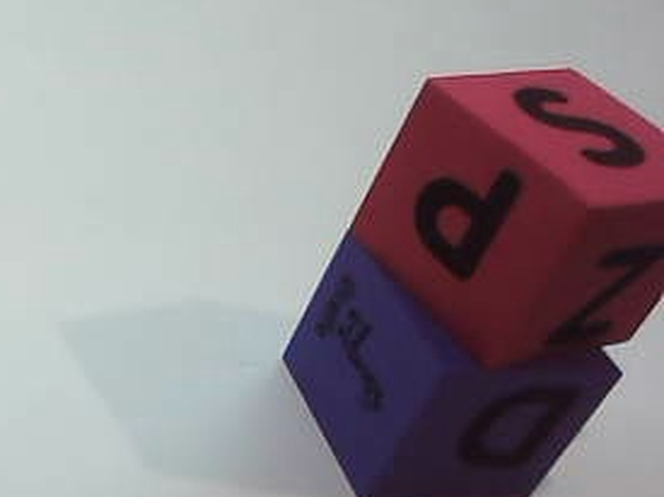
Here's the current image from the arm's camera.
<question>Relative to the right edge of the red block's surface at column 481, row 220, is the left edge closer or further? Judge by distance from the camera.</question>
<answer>Further.</answer>
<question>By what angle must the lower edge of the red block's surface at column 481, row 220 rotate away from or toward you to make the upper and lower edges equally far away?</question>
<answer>Turn it toward me by 6°.</answer>
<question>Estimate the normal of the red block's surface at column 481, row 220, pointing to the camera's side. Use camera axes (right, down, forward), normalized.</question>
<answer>(-0.72, 0.10, -0.68)</answer>
